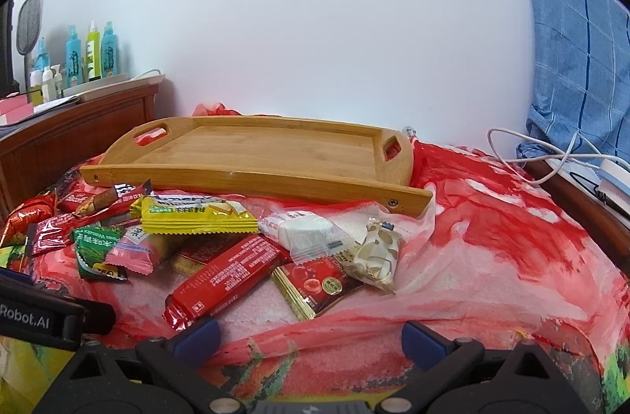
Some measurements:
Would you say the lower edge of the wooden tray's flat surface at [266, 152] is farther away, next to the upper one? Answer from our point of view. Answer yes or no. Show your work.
Normal (right, down, forward): (0.07, -0.89, -0.44)
Result: No

